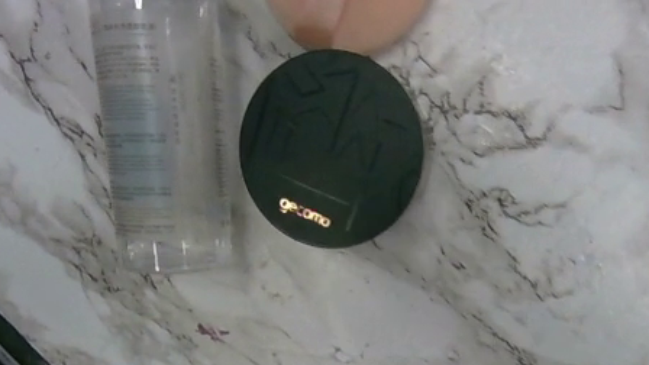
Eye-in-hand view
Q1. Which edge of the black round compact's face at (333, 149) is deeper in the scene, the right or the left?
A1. left

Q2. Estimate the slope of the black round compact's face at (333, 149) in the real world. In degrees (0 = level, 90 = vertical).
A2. 0°

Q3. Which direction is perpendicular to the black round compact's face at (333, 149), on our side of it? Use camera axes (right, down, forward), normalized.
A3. (-0.25, 0.03, -0.97)

